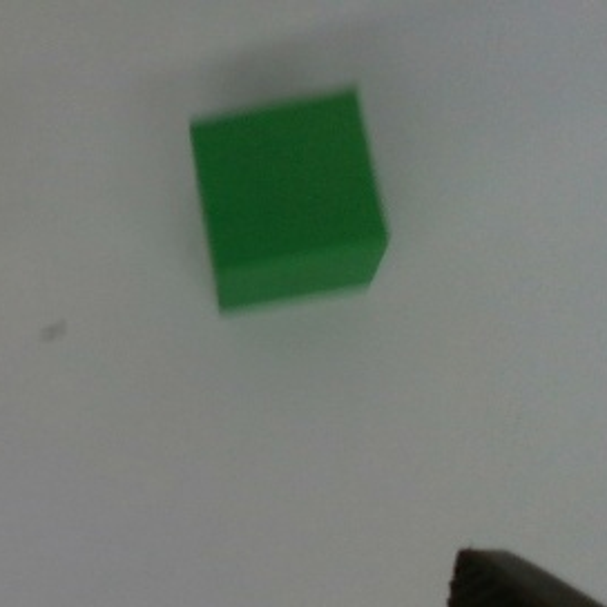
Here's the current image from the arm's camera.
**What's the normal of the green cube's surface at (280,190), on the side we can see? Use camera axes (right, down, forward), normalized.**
[0.05, -0.24, -0.97]

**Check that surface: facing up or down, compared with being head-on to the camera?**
Up.

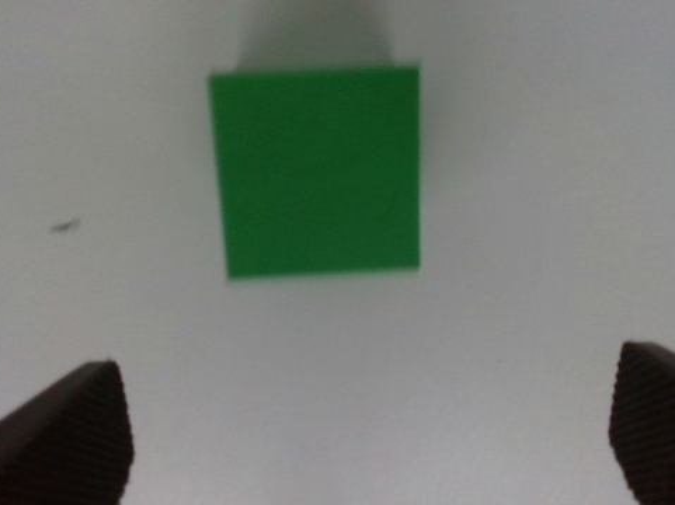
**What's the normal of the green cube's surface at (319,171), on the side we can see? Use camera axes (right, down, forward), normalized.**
[0.02, 0.26, -0.97]

